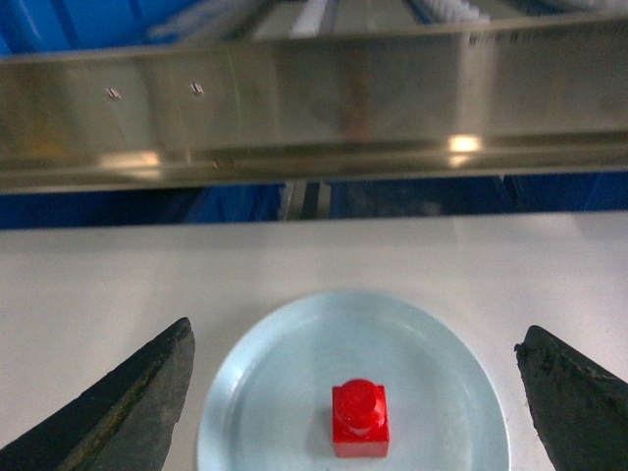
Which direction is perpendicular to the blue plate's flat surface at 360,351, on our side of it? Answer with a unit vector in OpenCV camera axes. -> x=-0.10, y=-0.66, z=-0.75
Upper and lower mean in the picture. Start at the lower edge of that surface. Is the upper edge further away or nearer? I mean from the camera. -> further away
